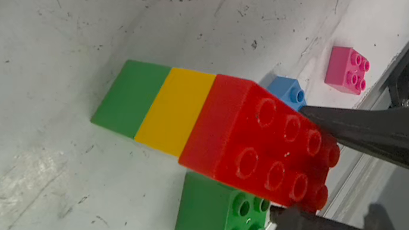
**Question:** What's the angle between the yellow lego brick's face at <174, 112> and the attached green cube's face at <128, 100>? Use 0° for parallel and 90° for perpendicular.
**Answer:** 0°.

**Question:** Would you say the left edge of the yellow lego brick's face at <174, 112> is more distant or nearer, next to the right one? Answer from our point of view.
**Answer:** More distant.

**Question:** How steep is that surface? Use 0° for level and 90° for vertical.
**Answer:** 86°.

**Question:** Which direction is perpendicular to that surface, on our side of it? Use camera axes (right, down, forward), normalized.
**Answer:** x=-0.72, y=-0.36, z=-0.59

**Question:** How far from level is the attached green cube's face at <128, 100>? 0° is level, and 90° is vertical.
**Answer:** 86°.

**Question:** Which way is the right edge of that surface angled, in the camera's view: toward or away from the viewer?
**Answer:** Toward the viewer.

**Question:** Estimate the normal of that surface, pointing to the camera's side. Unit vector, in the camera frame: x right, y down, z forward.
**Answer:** x=-0.72, y=-0.36, z=-0.60

